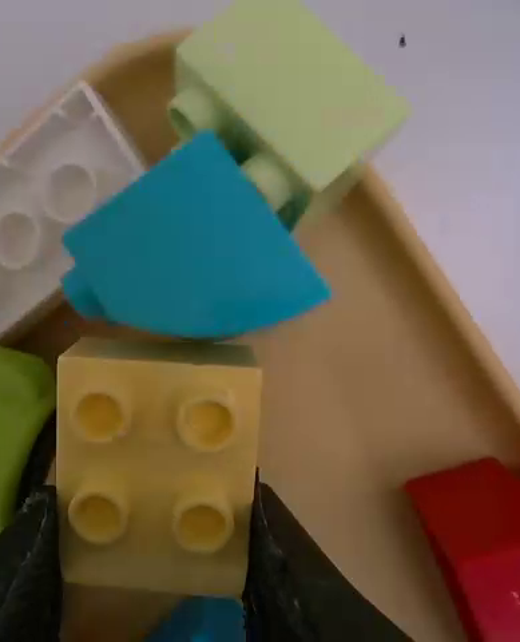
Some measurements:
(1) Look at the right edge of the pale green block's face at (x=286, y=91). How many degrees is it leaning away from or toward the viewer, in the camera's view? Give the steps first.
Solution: Normal (right, down, forward): (-0.04, 0.11, -0.99)
Result: 0°
